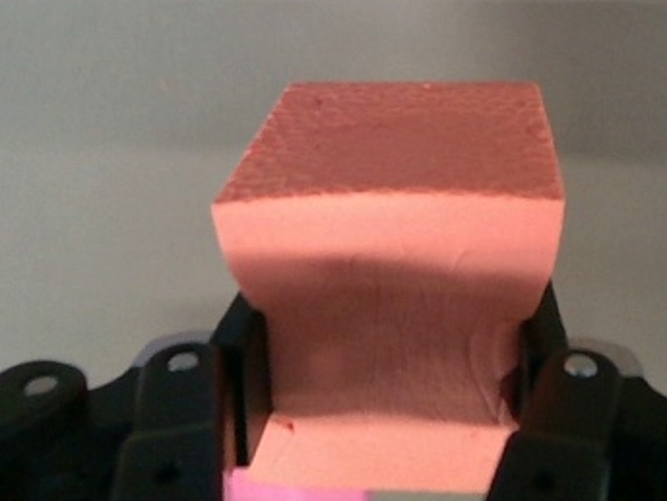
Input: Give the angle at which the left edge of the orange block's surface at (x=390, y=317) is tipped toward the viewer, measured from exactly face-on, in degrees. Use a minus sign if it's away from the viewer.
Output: -4
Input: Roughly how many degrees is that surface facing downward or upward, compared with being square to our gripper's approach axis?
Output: down by 12 degrees
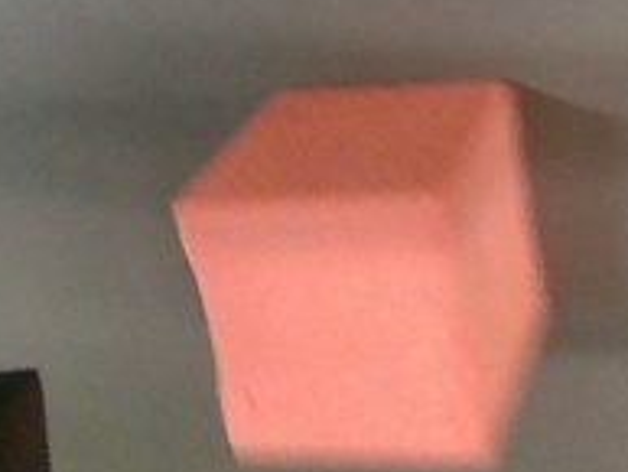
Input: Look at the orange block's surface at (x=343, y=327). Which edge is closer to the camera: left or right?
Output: right
